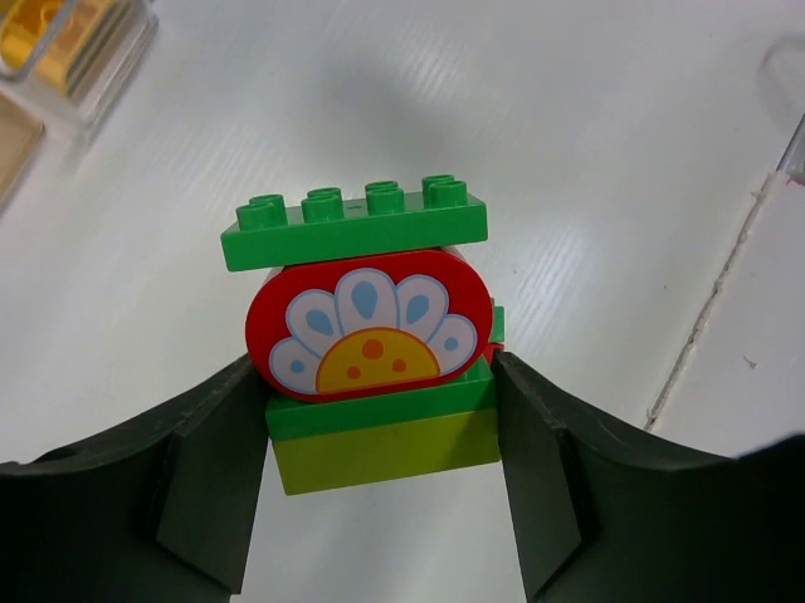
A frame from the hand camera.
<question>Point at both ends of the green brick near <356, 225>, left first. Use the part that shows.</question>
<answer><221, 240> and <486, 210></answer>
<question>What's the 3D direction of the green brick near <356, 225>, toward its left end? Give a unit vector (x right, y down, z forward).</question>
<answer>(-0.99, 0.13, -0.06)</answer>
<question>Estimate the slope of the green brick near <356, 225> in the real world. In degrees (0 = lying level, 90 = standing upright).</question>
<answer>5 degrees</answer>
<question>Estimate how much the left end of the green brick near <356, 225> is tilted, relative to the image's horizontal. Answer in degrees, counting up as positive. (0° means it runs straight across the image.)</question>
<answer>-7</answer>
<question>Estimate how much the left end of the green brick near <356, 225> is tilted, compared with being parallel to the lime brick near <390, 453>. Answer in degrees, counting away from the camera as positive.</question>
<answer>-1</answer>
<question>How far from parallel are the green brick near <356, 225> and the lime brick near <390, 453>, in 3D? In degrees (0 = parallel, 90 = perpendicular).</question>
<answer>2 degrees</answer>
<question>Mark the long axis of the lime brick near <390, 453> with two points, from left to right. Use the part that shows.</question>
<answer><275, 473> and <501, 433></answer>
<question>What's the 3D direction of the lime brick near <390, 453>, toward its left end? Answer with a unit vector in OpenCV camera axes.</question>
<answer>(-0.99, 0.16, -0.04)</answer>
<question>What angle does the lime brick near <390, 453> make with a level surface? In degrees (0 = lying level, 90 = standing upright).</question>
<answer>6 degrees</answer>
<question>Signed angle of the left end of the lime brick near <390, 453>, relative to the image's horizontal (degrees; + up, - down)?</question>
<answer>-10</answer>
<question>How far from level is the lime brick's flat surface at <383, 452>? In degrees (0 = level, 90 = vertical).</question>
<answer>23 degrees</answer>
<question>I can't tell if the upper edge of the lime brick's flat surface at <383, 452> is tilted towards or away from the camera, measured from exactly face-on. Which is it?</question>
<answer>Towards</answer>
